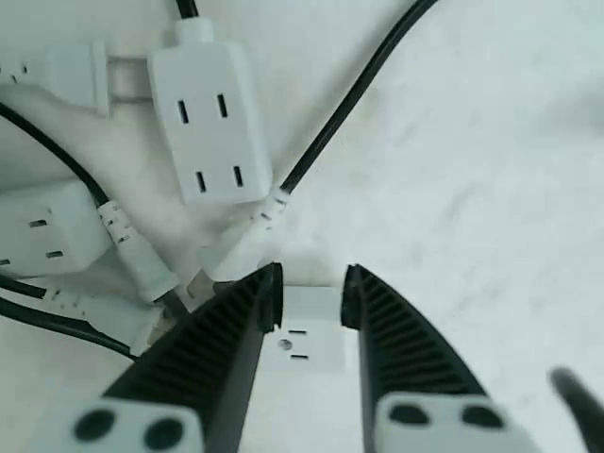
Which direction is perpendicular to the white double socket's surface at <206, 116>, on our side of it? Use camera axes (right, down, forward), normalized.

[-0.03, 0.38, -0.93]

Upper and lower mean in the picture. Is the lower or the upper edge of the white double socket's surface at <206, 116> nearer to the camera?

the upper edge

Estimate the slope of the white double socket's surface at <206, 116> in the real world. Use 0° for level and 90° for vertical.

1°

